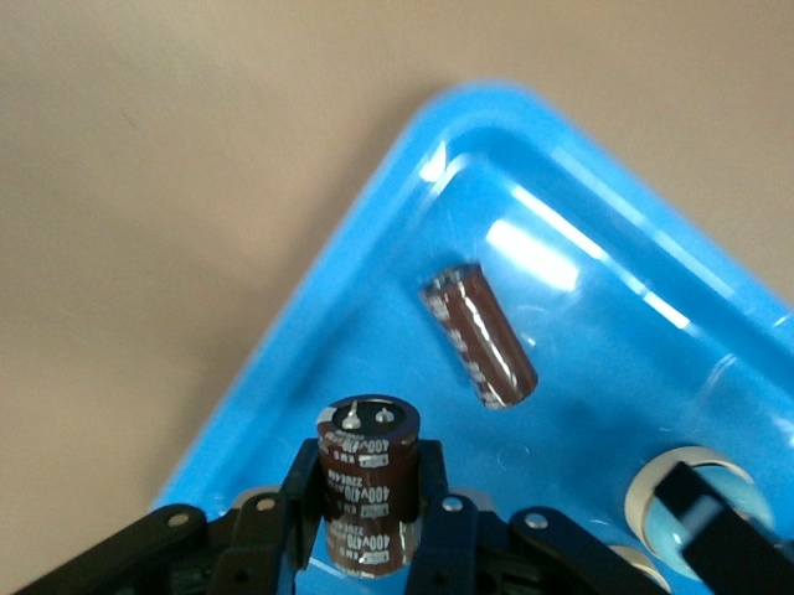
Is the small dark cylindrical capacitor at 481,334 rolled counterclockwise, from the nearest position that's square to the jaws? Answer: yes
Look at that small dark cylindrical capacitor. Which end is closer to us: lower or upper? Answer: upper
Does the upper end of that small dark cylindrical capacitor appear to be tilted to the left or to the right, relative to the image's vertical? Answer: left
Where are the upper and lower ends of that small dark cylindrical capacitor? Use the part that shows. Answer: 446,269 and 518,402
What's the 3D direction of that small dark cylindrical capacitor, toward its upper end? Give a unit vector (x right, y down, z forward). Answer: (-0.49, -0.84, -0.24)
